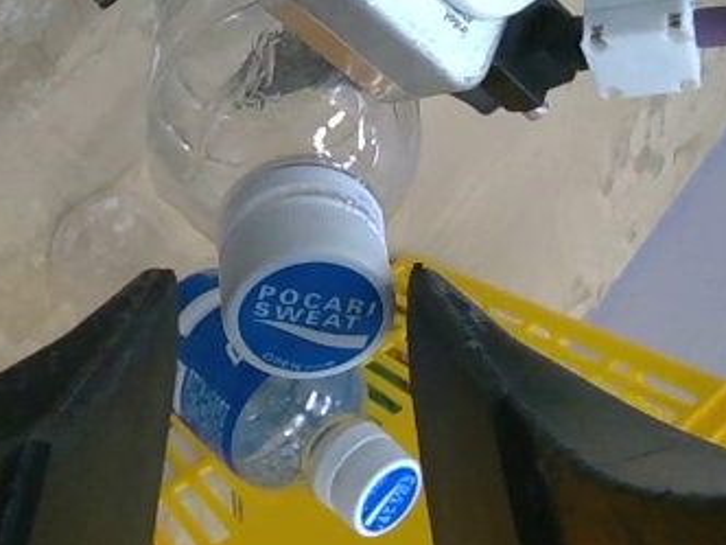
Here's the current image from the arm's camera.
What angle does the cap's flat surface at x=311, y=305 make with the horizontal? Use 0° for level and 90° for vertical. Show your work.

Normal (right, down, forward): x=0.17, y=0.53, z=-0.83
Up: x=0.64, y=0.43, z=-0.64
Result: 30 degrees

